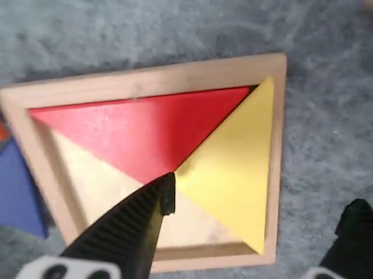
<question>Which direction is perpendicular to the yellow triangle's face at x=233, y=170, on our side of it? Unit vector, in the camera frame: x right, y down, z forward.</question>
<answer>x=-0.05, y=0.44, z=-0.90</answer>
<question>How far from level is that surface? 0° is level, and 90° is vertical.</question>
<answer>1 degree</answer>
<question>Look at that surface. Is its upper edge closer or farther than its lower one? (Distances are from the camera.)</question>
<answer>closer</answer>
